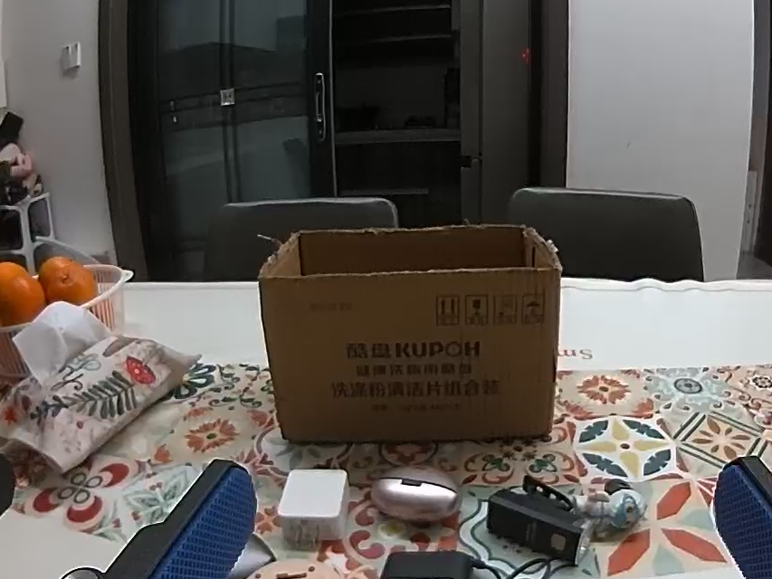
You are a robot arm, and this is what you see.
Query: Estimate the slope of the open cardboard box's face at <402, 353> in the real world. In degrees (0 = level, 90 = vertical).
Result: 88 degrees
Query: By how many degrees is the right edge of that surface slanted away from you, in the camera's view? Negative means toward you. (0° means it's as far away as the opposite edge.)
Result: -3
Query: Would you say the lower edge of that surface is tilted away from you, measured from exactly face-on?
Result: yes
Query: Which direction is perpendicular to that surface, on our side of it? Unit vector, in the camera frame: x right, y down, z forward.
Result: x=-0.08, y=0.37, z=-0.93
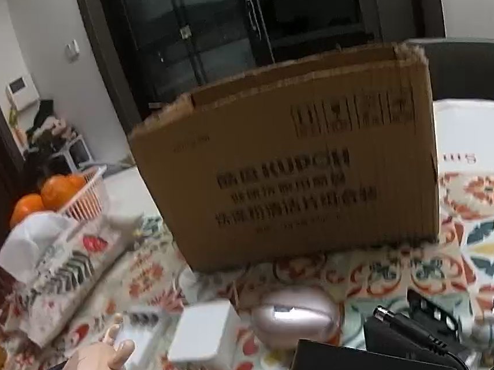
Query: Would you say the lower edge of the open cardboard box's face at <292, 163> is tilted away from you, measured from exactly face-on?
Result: yes
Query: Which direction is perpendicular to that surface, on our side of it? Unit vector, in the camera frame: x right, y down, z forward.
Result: x=-0.21, y=0.51, z=-0.83
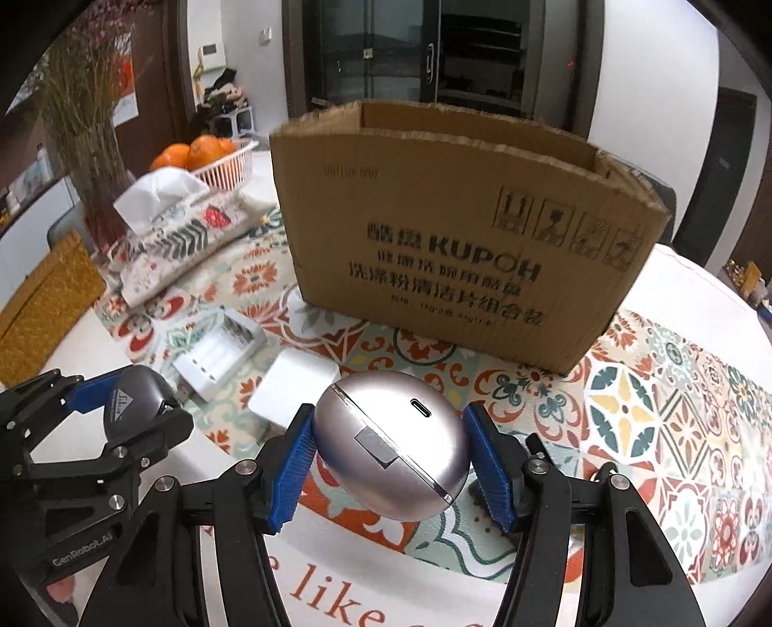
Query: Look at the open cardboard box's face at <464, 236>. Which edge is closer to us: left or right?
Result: right
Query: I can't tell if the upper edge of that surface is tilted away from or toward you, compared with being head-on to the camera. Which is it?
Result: toward
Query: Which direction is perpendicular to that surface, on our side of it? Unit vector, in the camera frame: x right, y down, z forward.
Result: x=-0.35, y=0.70, z=-0.62
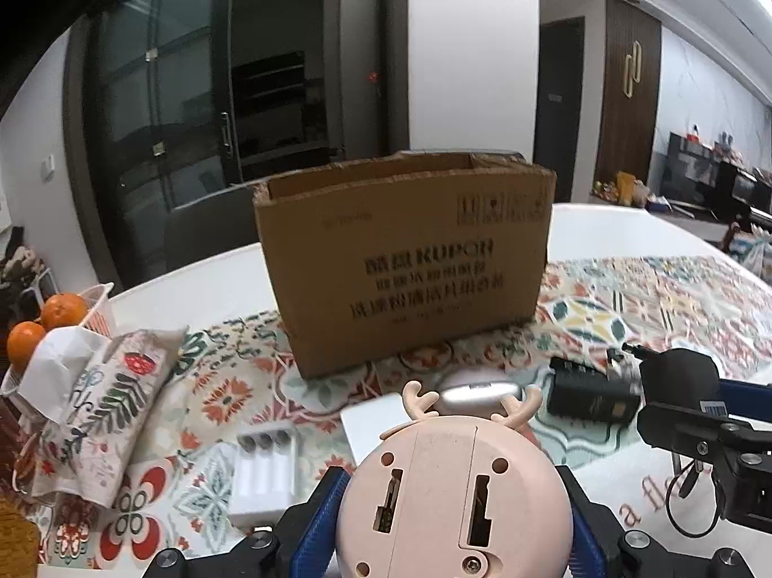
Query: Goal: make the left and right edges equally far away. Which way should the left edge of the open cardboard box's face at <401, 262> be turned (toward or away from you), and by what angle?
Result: turn it 20 degrees away from me
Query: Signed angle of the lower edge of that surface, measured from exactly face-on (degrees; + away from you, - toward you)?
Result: 25
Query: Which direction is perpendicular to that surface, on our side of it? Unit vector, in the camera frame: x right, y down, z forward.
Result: x=0.28, y=0.47, z=-0.84
